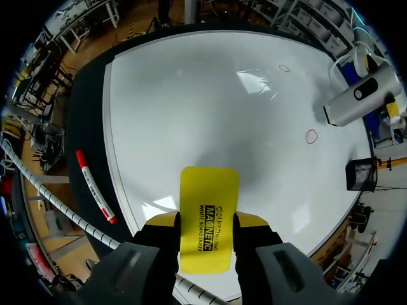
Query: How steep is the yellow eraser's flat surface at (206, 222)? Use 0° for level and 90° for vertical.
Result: 2°
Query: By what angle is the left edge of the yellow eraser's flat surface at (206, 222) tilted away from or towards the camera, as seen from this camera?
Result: towards the camera by 4°
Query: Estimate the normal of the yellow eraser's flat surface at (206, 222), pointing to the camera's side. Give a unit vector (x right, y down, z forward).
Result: x=0.04, y=-0.18, z=-0.98
